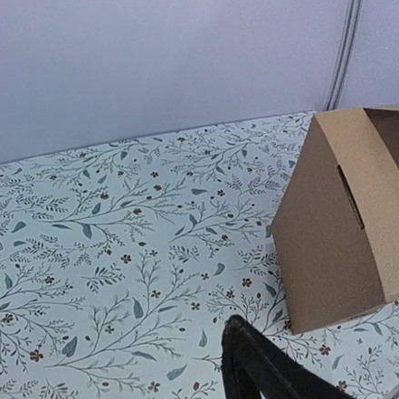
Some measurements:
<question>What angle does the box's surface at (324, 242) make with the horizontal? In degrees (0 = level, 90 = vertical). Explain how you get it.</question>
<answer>Normal (right, down, forward): (-0.98, 0.15, -0.10)
Up: (0.13, -0.70, -0.70)
Result: 80°</answer>
